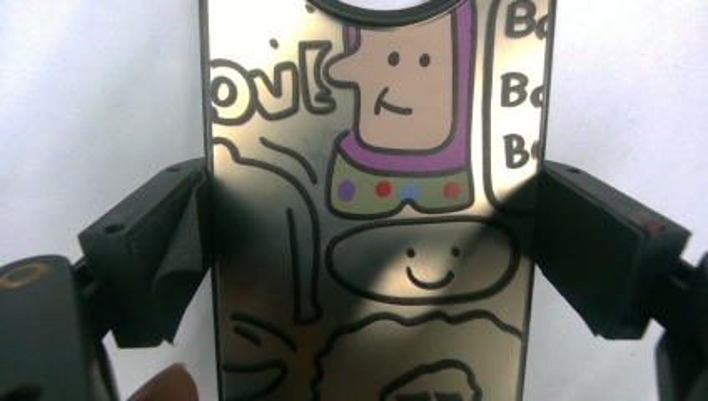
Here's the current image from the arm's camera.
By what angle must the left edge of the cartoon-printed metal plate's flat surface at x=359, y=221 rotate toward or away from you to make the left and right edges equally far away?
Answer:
turn it 4° away from me
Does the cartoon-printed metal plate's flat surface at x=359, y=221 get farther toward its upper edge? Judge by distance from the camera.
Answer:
no
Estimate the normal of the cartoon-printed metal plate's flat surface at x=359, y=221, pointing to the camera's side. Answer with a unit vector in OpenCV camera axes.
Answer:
x=0.05, y=0.09, z=-0.99
